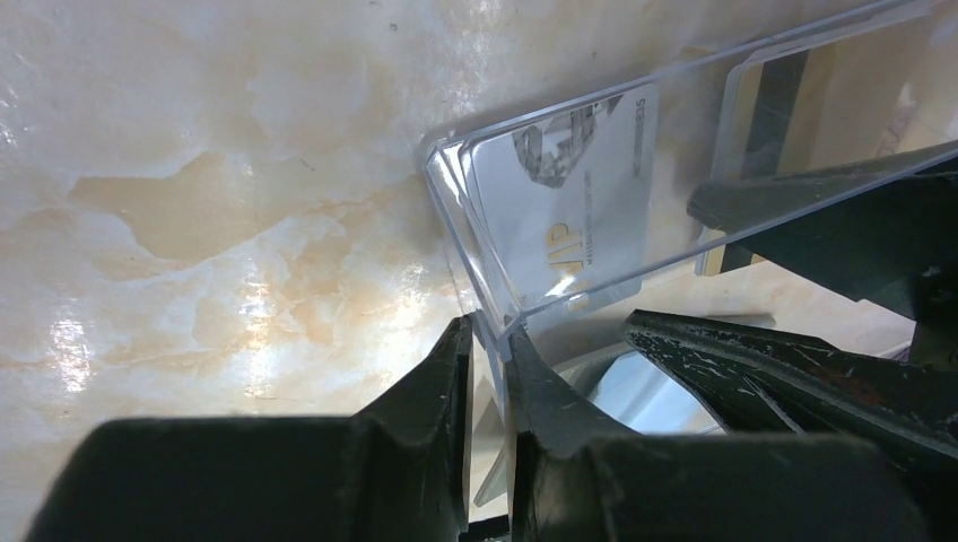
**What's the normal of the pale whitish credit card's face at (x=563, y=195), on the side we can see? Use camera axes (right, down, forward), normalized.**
[0.33, 0.61, -0.72]

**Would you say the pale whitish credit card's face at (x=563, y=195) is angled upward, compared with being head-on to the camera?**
no

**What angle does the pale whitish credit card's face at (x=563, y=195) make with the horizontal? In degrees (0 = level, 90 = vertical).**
4 degrees

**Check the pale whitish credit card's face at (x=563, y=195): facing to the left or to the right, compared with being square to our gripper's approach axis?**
right

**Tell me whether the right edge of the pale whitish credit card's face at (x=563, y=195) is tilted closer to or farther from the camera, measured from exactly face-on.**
farther

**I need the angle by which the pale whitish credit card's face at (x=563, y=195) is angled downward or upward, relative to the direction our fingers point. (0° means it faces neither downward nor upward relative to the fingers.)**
9 degrees up

